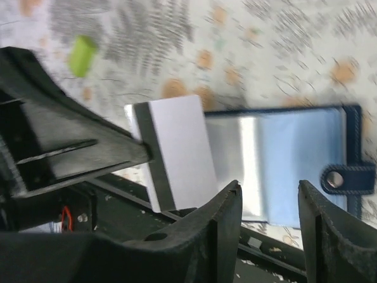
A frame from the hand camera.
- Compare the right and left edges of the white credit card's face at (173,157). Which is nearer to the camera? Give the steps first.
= Normal (right, down, forward): x=-0.21, y=0.21, z=-0.95
Result: the right edge
